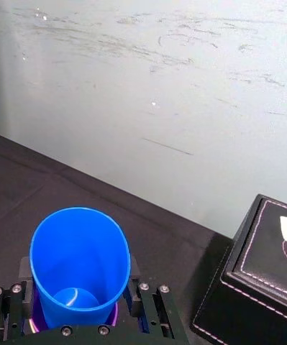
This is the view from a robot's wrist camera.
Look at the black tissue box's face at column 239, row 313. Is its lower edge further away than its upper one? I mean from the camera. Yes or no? Yes.
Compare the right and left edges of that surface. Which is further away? Left.
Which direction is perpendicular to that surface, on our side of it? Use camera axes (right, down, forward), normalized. (-0.45, 0.46, -0.77)
